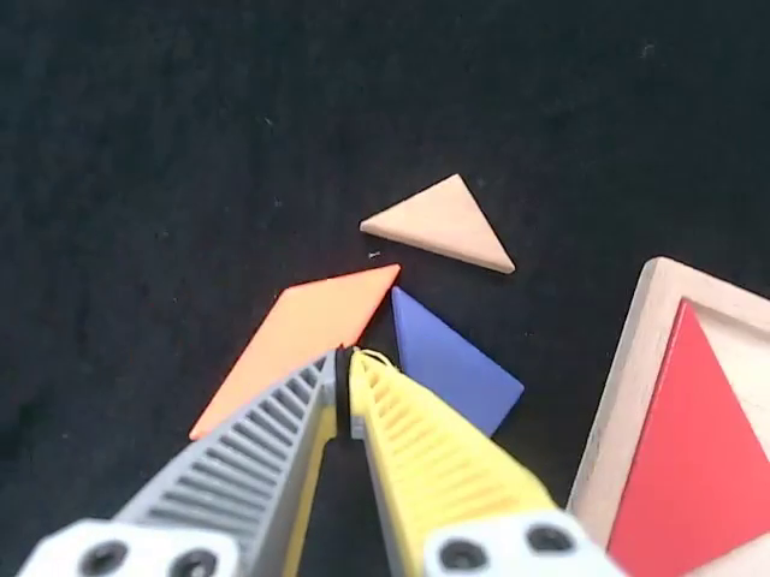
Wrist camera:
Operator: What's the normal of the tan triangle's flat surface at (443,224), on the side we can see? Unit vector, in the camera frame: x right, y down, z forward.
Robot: [0.05, -0.15, -0.99]
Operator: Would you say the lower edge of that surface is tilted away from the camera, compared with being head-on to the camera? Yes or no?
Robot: no
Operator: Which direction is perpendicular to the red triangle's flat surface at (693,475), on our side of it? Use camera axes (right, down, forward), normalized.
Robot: [0.08, -0.19, -0.98]
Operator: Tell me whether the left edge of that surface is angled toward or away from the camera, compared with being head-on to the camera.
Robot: toward
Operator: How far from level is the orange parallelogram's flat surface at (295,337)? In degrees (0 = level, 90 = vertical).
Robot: 1°
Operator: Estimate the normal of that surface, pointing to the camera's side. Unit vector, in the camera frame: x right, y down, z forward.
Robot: [0.11, -0.19, -0.98]
